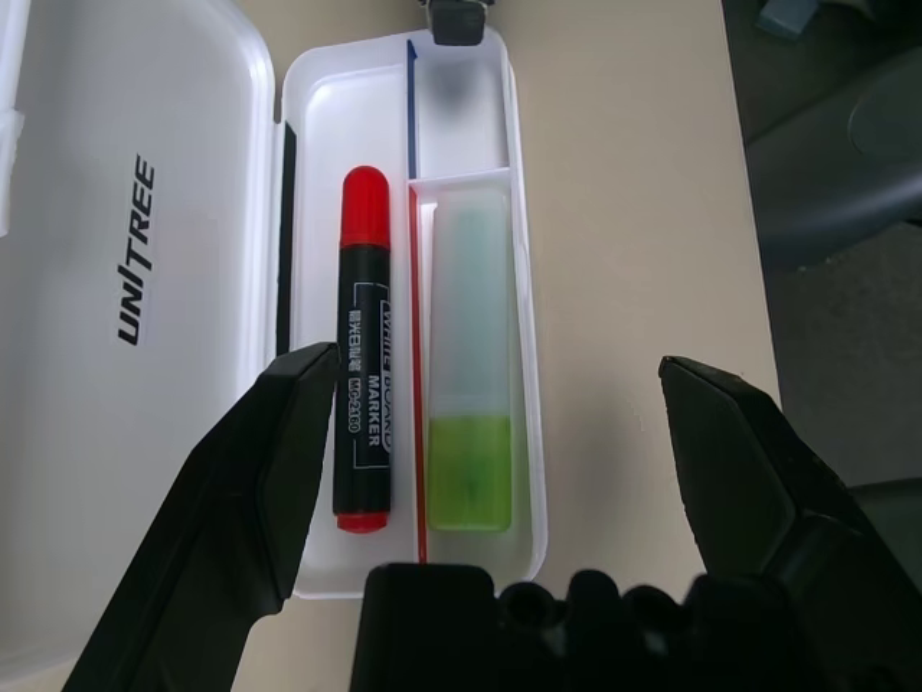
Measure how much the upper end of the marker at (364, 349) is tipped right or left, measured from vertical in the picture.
0 degrees
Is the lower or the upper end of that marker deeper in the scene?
upper
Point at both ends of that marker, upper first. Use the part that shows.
(364, 166) and (363, 533)
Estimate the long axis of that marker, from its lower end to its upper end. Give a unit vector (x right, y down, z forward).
(-0.04, -0.97, 0.25)
